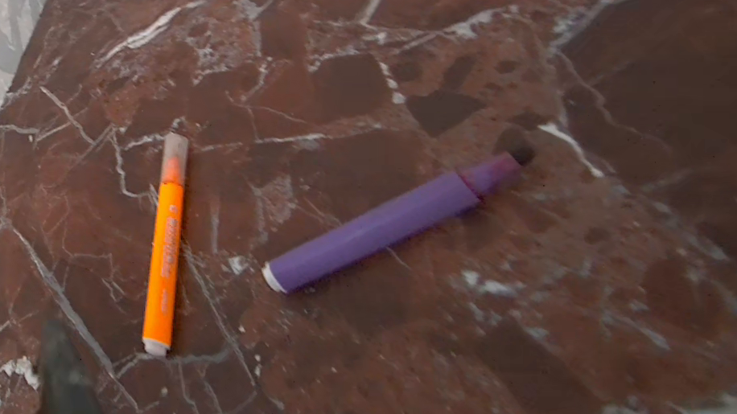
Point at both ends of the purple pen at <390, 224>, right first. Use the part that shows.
<536, 153> and <268, 285>

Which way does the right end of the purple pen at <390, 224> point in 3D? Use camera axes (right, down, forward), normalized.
(0.83, -0.53, -0.17)

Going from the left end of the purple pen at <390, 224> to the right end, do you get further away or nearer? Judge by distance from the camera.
nearer

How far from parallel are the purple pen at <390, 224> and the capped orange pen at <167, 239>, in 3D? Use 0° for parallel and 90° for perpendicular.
67 degrees

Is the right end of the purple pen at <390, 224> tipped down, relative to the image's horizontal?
no

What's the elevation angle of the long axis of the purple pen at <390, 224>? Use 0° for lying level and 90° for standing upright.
1 degree

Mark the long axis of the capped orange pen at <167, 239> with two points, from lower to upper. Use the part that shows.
<155, 355> and <178, 133>

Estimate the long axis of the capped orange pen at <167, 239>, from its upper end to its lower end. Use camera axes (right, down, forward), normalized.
(0.01, 0.91, -0.42)

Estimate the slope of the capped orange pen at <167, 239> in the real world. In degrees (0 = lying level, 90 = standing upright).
0 degrees

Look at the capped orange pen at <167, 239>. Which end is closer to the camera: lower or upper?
the lower end

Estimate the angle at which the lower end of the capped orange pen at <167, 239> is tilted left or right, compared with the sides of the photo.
6 degrees left

